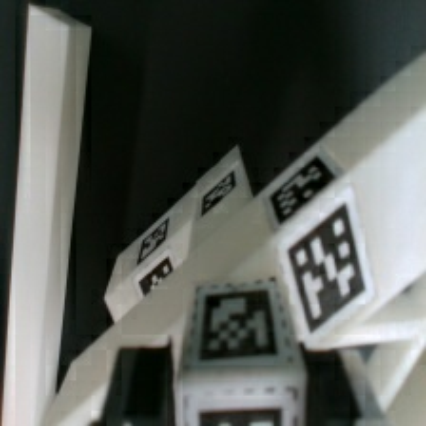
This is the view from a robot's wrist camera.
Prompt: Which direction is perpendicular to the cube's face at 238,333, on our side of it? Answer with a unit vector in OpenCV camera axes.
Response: (-0.02, -0.94, -0.34)

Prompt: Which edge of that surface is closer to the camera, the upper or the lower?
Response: the lower edge

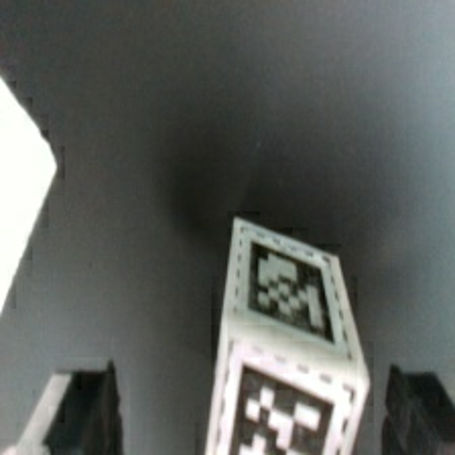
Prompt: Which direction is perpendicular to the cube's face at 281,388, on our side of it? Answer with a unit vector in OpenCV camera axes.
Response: (-0.12, 0.39, -0.91)

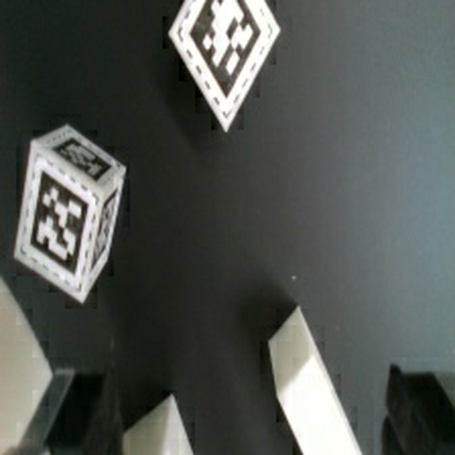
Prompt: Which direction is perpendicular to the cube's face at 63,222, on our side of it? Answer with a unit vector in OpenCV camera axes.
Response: (0.00, 0.26, -0.96)

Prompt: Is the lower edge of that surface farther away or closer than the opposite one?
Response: farther away

